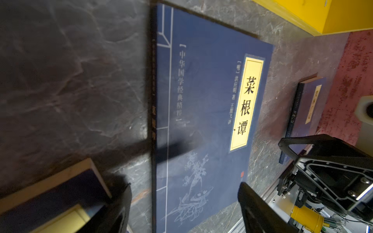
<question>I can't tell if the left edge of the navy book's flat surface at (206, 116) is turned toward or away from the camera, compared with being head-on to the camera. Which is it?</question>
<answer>Toward.</answer>
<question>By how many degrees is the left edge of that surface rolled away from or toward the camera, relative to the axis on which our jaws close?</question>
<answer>Toward by 32°.</answer>
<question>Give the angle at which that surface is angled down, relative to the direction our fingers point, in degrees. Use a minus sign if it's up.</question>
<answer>-8</answer>
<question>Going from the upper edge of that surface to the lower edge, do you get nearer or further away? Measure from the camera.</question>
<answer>Further away.</answer>
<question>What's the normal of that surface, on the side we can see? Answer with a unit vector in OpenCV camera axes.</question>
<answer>[0.55, 0.27, -0.79]</answer>
